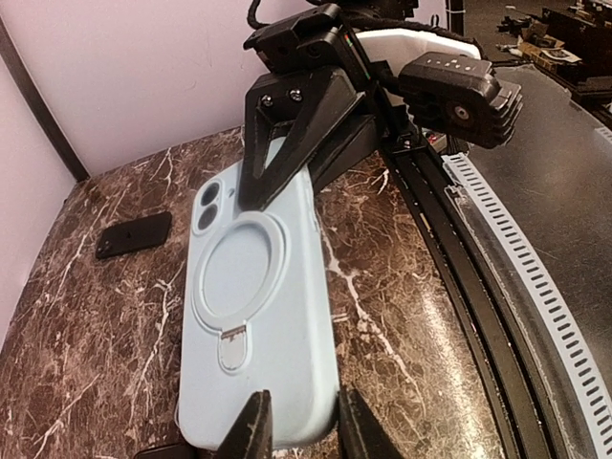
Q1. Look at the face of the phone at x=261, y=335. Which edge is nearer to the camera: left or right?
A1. right

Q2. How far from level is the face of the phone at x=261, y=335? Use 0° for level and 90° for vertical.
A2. 25°

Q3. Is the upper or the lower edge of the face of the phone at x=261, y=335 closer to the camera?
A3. lower

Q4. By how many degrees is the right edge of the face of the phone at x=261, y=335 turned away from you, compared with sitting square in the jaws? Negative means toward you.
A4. -35

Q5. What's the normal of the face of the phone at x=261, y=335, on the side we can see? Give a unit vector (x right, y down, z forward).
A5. (-0.58, -0.48, -0.66)

